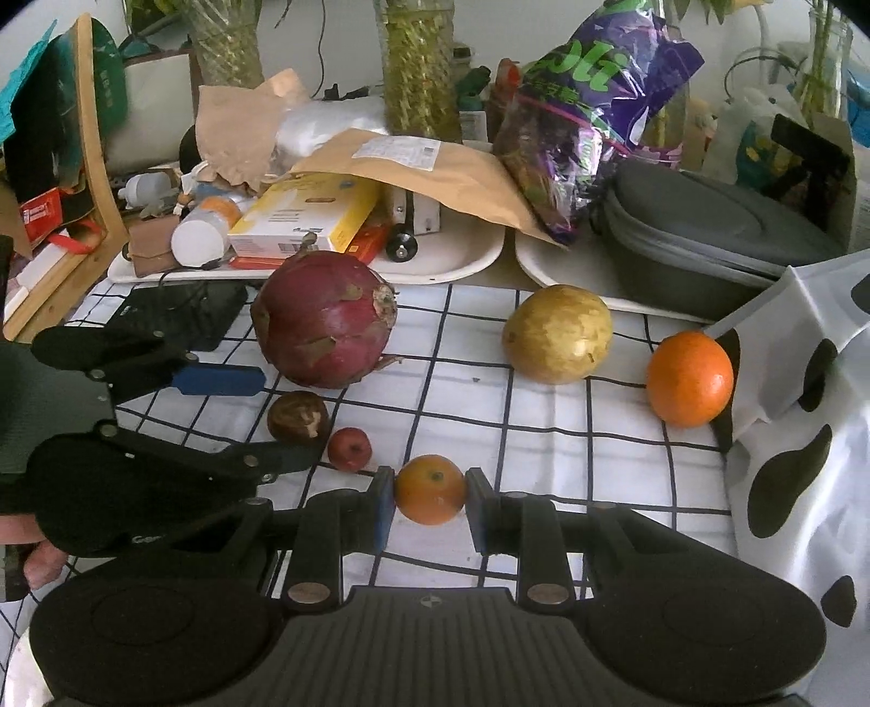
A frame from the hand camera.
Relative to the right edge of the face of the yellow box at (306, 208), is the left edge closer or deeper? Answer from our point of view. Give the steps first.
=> Normal (right, down, forward): (-0.09, -0.57, -0.81)
Result: Deeper.
